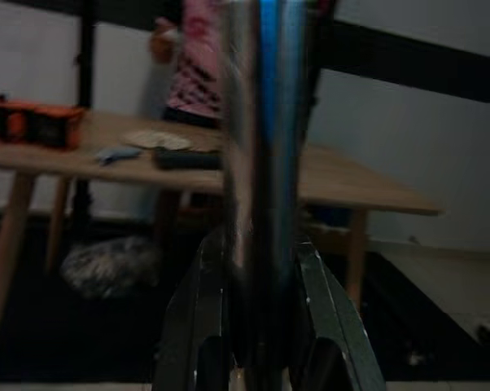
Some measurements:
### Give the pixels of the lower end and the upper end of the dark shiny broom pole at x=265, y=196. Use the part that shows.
x=250, y=389 and x=279, y=0

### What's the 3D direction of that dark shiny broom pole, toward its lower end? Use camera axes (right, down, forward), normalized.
[-0.06, 0.99, 0.14]

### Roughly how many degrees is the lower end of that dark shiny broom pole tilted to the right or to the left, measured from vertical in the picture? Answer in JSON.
{"direction": "left", "degrees": 4}

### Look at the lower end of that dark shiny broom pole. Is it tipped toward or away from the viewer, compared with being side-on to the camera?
away

